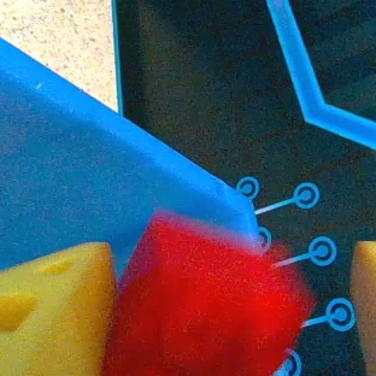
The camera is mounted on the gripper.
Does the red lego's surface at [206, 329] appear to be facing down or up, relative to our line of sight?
down
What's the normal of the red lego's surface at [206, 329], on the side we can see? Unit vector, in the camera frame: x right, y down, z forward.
x=-0.02, y=0.22, z=-0.98
